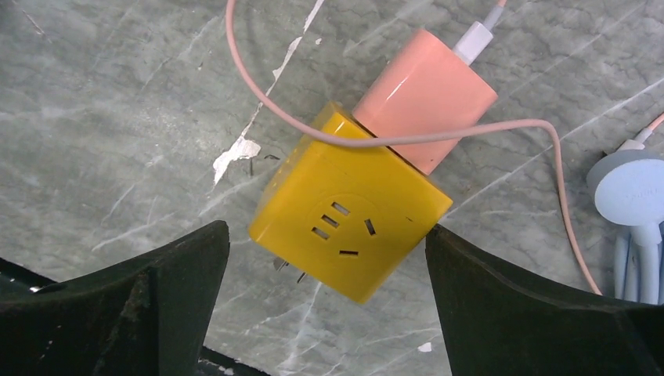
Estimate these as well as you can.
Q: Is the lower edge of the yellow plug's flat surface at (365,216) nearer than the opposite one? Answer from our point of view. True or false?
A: False.
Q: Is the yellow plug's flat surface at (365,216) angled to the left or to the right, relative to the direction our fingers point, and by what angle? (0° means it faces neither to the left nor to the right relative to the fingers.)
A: Right by 4°.
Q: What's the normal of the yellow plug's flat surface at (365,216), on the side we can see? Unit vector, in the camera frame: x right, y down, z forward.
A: x=0.04, y=0.31, z=-0.95
